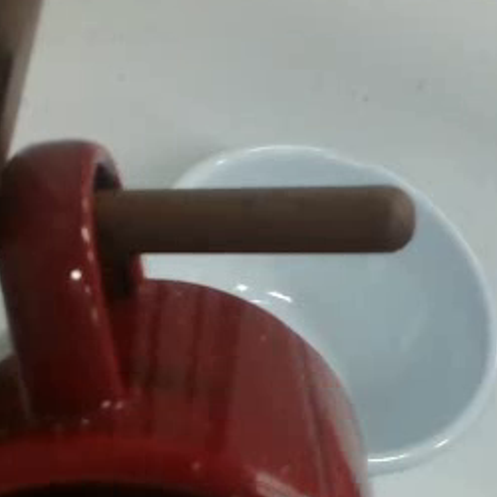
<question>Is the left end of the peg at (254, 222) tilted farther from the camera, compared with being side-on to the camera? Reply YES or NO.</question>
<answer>YES</answer>
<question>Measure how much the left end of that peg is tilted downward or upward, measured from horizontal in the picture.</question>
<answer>2 degrees down</answer>
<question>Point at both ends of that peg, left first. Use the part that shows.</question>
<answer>(96, 226) and (414, 217)</answer>
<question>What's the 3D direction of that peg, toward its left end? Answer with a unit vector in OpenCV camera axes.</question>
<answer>[-0.97, 0.02, 0.24]</answer>
